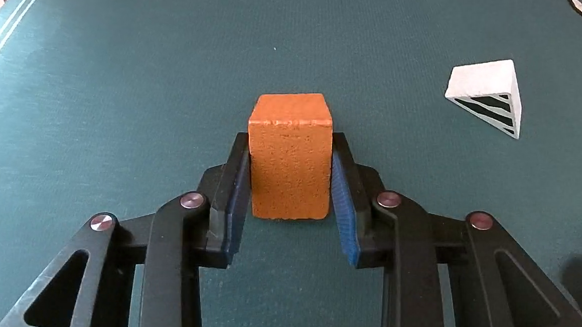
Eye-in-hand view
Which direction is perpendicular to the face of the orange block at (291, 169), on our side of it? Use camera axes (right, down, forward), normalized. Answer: [-0.02, 0.45, -0.89]
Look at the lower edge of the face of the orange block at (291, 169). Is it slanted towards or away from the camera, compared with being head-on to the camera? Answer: Away from the camera
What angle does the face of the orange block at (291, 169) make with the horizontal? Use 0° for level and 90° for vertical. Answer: 49 degrees
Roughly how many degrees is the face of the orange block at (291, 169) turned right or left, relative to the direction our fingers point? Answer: 1 degree left
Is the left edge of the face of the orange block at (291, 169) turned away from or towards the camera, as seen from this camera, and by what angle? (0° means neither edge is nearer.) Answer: 1 degree away from the camera
